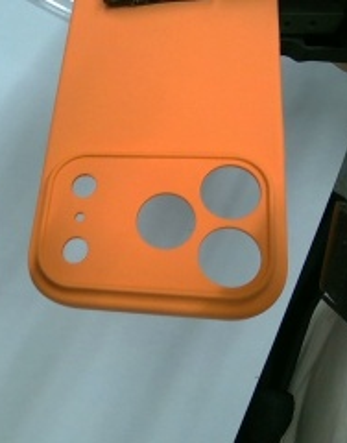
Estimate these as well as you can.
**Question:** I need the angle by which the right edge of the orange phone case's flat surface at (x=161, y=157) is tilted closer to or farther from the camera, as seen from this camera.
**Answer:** Closer by 4°.

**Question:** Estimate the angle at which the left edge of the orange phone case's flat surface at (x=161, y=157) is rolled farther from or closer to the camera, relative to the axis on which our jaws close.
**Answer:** Farther by 8°.

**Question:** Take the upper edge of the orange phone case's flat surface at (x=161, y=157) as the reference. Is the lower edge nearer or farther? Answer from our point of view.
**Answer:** Nearer.

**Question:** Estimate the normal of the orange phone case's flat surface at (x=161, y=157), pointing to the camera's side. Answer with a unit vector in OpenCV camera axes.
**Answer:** x=-0.03, y=-0.34, z=-0.94

